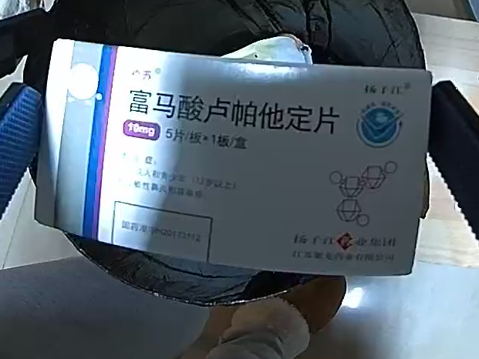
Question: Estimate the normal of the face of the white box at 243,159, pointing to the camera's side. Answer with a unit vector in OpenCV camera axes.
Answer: [-0.12, 0.15, -0.98]

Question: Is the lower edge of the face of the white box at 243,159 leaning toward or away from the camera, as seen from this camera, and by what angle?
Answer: 6 deg away

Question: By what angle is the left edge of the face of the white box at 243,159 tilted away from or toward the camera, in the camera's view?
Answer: 7 deg away

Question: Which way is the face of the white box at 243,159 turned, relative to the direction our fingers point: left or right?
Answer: left

